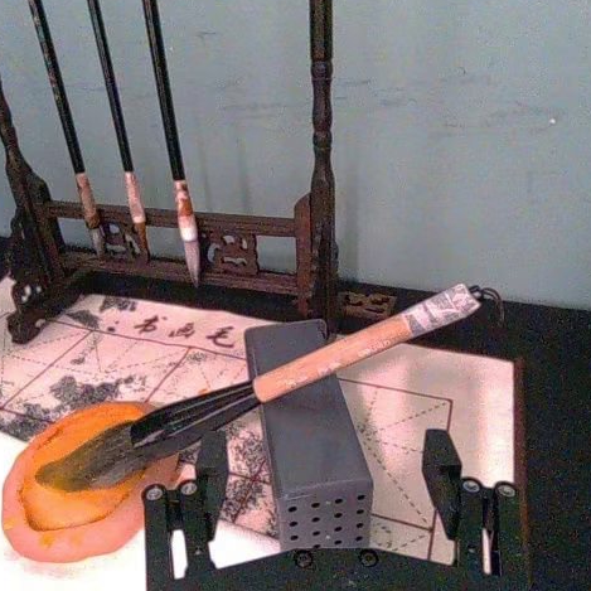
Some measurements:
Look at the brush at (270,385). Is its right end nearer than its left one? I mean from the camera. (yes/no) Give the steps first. Ends: right (475,294); left (40,487)
Axis, left to right (right, down, forward): (0.88, -0.42, -0.20)
Result: Yes.
